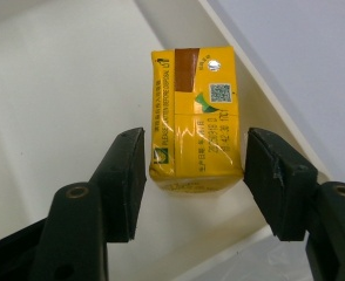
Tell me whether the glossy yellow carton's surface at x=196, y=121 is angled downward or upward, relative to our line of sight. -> Up
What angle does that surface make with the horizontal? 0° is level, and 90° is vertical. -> 6°
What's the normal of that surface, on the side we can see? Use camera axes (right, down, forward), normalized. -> x=-0.09, y=-0.19, z=-0.98
